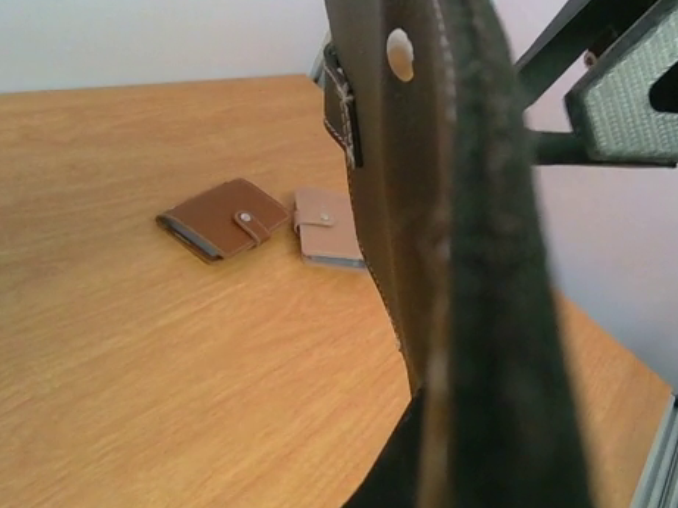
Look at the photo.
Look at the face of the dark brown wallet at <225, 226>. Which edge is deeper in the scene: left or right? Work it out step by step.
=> Normal (right, down, forward): (0.33, -0.70, -0.64)
Result: right
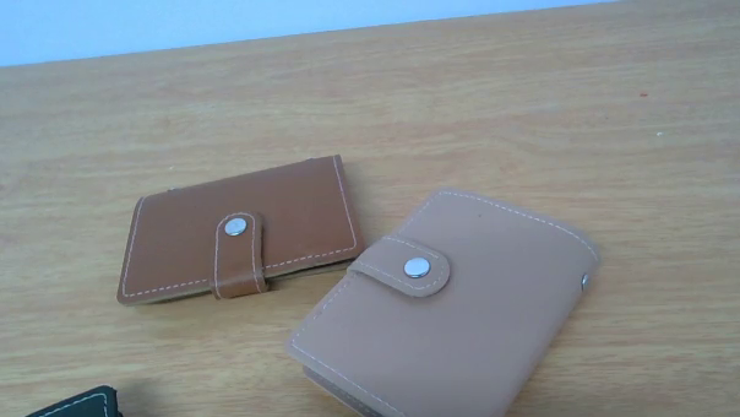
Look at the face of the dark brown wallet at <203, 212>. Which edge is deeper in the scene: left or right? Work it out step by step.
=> Normal (right, down, forward): (-0.14, -0.75, -0.64)
Result: left
